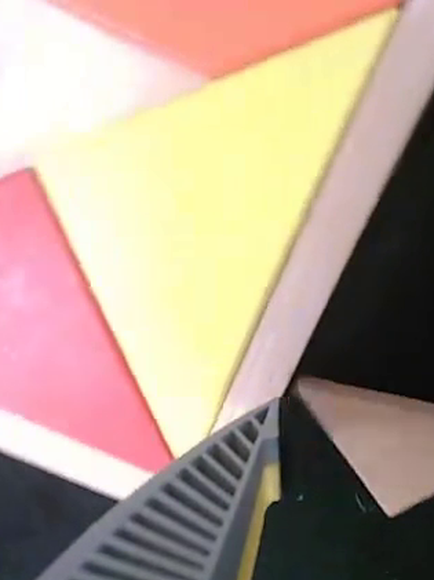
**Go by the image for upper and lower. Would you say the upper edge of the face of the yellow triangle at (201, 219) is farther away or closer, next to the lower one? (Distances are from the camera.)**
Closer

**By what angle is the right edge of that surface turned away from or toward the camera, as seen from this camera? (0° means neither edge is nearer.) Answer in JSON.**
{"direction": "toward", "degrees": 15}

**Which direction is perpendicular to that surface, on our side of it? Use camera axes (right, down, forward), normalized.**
x=-0.23, y=0.25, z=-0.94

